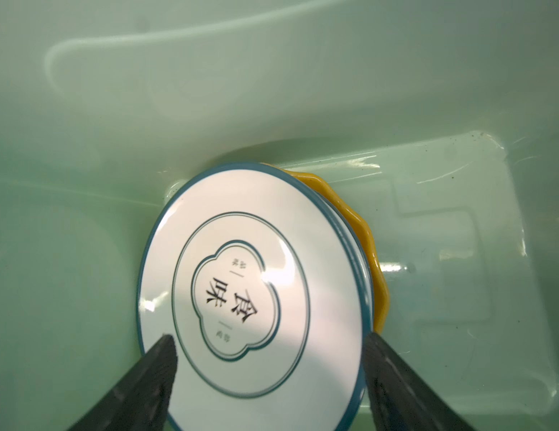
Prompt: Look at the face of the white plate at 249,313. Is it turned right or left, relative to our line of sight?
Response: left

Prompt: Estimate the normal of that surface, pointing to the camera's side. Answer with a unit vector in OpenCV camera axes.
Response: (-0.34, -0.07, -0.94)

